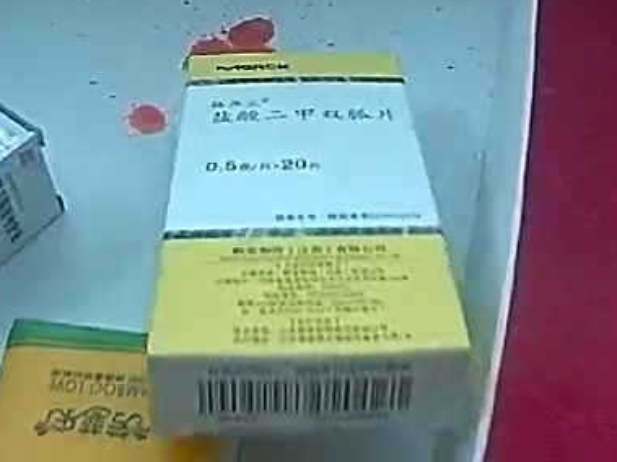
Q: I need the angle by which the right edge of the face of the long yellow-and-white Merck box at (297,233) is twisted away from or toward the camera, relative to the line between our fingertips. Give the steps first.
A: Normal (right, down, forward): x=-0.03, y=-0.78, z=-0.63
Line between the fingertips: x=1.00, y=-0.01, z=0.05
Result: toward by 3°
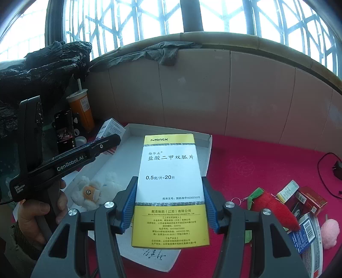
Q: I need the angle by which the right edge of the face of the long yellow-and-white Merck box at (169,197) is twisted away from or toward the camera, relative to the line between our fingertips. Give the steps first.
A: Normal (right, down, forward): x=-0.04, y=-0.73, z=-0.68
Line between the fingertips: x=1.00, y=0.00, z=0.02
Result: toward by 3°
